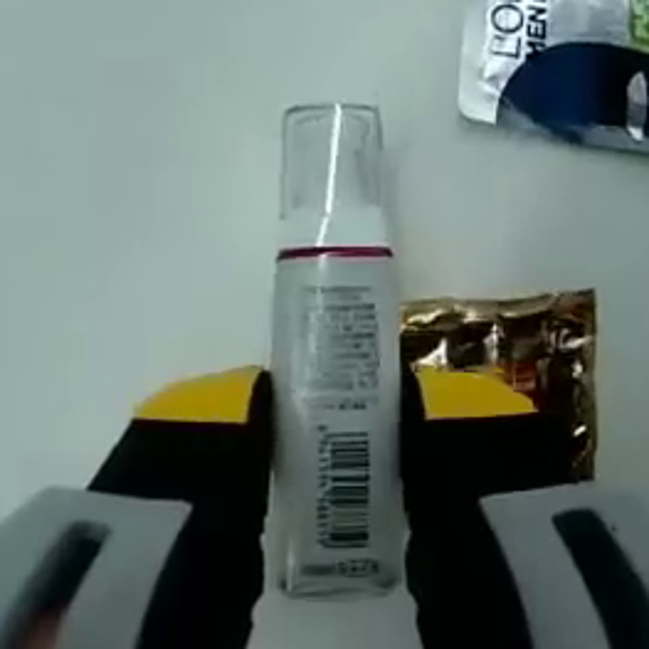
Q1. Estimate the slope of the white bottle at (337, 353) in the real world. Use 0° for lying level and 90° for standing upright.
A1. 9°

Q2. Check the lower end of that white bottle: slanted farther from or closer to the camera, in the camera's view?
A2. closer

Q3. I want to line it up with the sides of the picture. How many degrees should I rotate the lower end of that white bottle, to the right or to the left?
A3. turn it left by 1°

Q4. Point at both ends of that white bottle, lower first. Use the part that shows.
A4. (341, 595) and (328, 105)

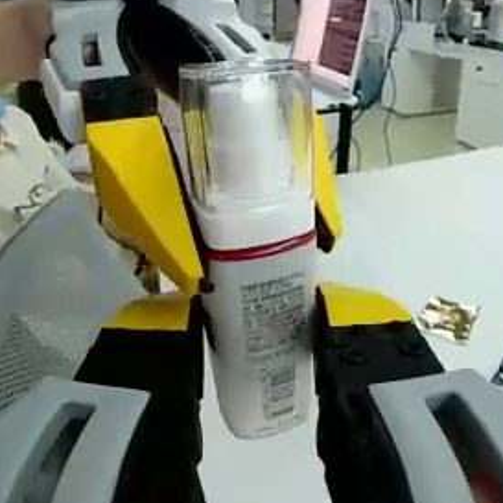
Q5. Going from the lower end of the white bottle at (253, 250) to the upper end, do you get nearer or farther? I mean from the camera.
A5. nearer

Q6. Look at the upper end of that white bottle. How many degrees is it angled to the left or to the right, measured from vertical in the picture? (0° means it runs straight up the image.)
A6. left by 4°

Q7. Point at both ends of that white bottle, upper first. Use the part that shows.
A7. (242, 61) and (267, 436)

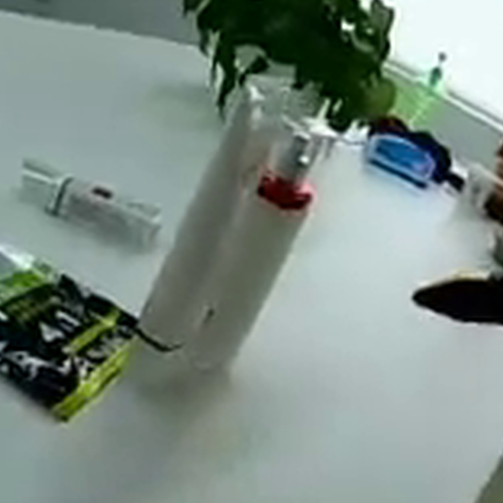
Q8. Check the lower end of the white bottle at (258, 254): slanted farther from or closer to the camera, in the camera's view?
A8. farther

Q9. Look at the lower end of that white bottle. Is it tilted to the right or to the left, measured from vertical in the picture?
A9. left

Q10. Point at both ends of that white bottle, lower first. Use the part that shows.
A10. (206, 373) and (303, 133)

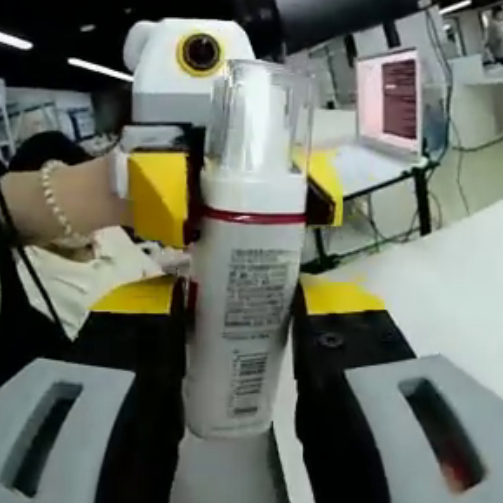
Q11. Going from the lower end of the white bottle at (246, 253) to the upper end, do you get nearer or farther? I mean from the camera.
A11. nearer

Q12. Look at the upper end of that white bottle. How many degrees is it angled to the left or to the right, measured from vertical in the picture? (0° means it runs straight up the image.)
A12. right by 7°

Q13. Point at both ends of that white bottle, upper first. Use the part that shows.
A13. (268, 62) and (221, 439)

